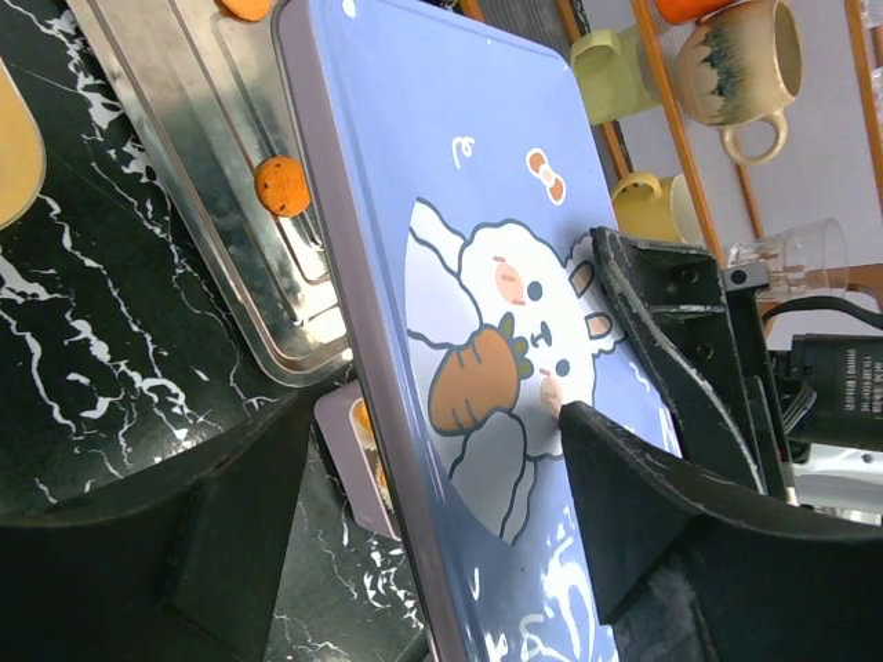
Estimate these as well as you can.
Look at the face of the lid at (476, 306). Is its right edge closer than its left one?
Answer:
nope
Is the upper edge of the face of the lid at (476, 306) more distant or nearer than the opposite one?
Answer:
more distant
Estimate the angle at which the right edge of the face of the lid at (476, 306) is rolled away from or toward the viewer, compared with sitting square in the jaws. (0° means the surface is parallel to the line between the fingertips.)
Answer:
away by 43 deg
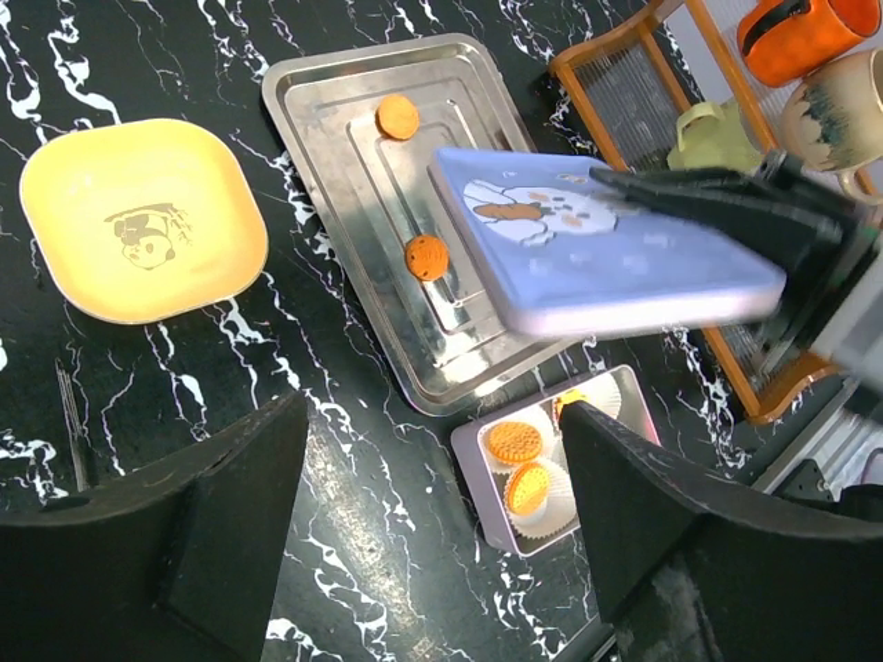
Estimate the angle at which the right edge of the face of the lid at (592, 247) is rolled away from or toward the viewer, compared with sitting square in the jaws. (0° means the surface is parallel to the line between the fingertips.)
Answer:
away by 1 deg
